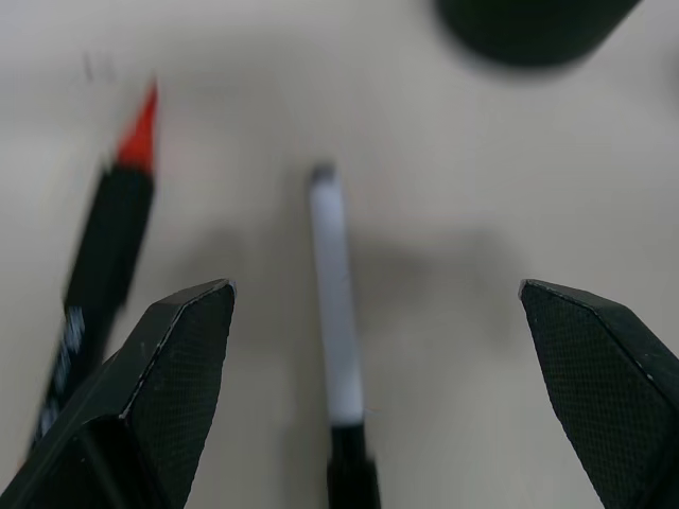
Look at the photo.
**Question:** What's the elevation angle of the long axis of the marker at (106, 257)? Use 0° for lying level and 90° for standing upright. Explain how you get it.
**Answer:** Ends: upper (158, 86); lower (49, 449)
Axis, lower to upper (right, down, forward): x=0.15, y=-0.96, z=0.25
Up: x=0.01, y=-0.28, z=-0.96
Result: 2 deg

